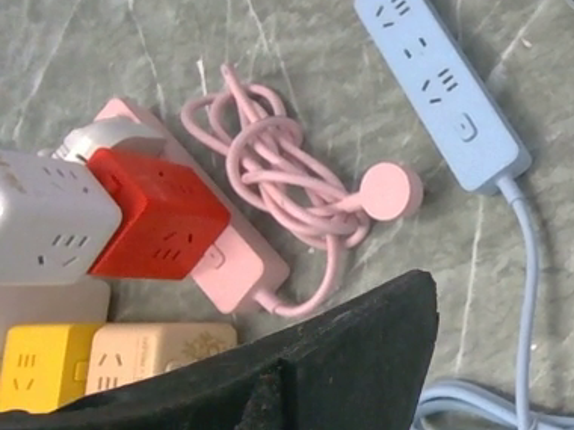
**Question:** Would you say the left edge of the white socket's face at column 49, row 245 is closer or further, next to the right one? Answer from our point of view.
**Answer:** Closer

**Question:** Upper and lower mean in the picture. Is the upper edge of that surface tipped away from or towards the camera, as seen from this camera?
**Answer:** Towards the camera

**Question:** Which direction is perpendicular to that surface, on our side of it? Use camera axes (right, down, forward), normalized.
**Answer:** [0.51, 0.61, -0.60]

